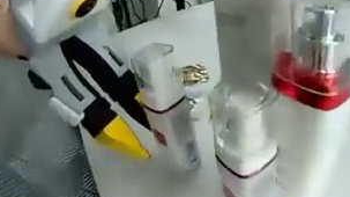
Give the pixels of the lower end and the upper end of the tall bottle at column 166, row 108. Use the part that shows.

column 189, row 170 and column 146, row 45

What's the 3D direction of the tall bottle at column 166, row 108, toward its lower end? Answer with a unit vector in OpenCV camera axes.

(0.25, 0.79, 0.57)

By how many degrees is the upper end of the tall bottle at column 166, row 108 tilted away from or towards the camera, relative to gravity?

Towards by 1°

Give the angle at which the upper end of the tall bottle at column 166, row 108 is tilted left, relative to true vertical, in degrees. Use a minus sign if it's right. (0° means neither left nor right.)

1

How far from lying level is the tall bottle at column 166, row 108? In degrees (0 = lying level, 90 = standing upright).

88°

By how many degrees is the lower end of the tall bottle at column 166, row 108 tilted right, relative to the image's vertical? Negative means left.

19

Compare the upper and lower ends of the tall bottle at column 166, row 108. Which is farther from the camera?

Lower

